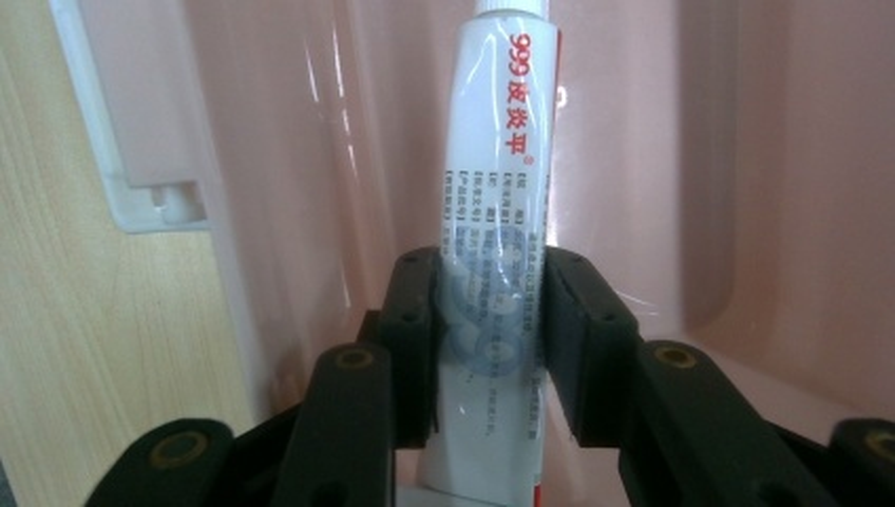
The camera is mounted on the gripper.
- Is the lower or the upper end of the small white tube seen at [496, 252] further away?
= Lower.
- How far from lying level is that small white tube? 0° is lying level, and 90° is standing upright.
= 4 degrees.
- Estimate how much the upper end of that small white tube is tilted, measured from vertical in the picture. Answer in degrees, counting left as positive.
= -2
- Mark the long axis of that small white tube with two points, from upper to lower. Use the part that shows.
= [502, 0] and [489, 503]
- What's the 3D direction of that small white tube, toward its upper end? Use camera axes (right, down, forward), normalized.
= x=0.01, y=-0.99, z=-0.17
